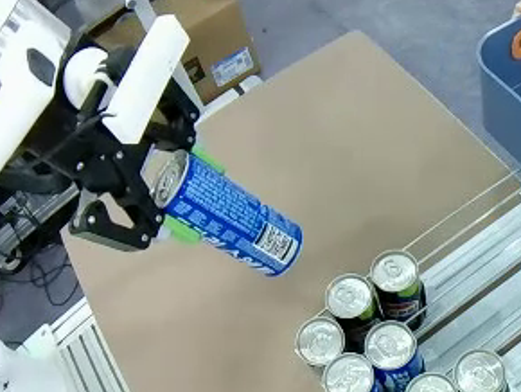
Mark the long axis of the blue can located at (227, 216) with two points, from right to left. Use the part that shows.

(295, 257) and (160, 173)

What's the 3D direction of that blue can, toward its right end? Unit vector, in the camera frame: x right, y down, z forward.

x=0.69, y=0.46, z=0.55

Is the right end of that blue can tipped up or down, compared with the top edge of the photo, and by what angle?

Down by 32 deg

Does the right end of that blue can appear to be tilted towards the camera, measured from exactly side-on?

Nope

